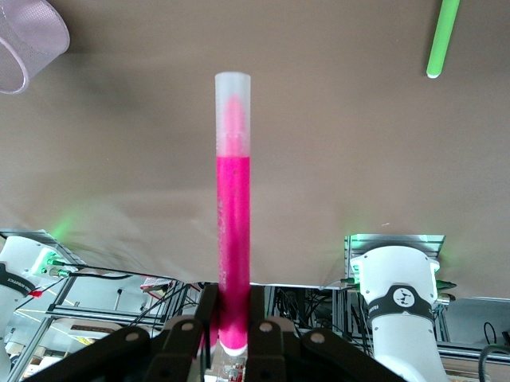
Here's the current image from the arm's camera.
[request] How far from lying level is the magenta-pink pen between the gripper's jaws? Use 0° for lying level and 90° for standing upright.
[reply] 41 deg
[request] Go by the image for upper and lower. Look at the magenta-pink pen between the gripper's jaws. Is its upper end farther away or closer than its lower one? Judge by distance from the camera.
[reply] closer
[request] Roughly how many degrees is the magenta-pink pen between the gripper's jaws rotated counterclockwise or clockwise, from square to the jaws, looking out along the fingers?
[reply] CW by 1 deg
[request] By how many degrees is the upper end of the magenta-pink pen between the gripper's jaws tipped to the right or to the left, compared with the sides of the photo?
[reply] 0 deg
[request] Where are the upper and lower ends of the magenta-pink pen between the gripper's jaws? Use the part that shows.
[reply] [233, 72] and [234, 356]
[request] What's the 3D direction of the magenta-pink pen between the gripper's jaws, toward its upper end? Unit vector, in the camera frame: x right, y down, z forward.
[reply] (0.01, -0.99, -0.14)
